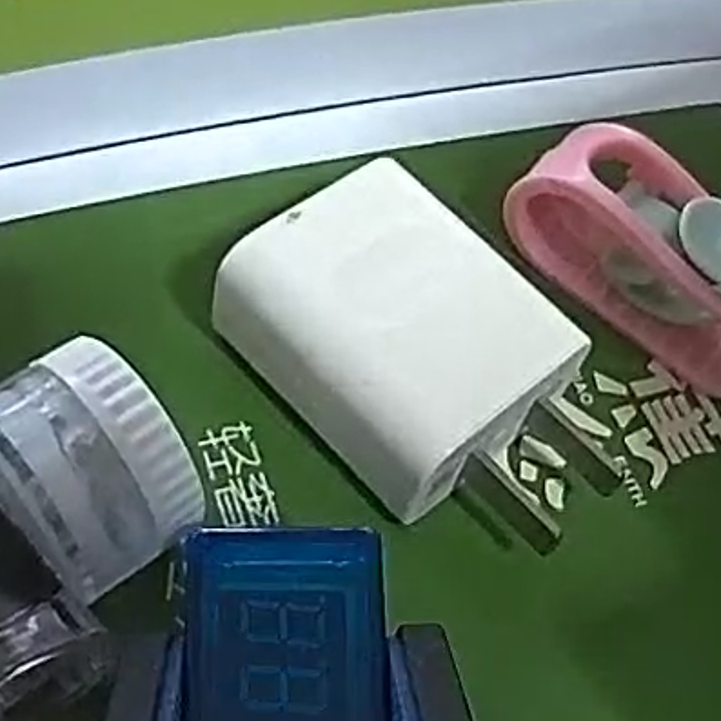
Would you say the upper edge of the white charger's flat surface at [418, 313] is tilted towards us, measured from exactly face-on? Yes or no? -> no
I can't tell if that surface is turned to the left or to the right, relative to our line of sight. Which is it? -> right
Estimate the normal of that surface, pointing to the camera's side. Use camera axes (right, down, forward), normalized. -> x=0.16, y=-0.52, z=-0.84
